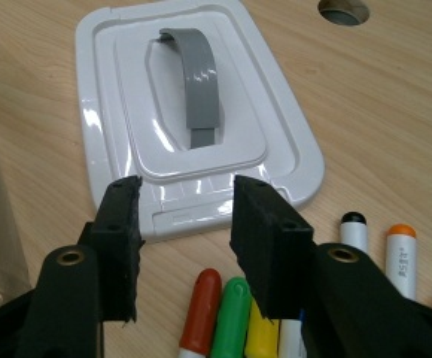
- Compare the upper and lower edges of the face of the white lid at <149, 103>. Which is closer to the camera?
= Lower.
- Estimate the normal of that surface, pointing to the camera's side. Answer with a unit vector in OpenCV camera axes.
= x=0.12, y=-0.47, z=-0.87
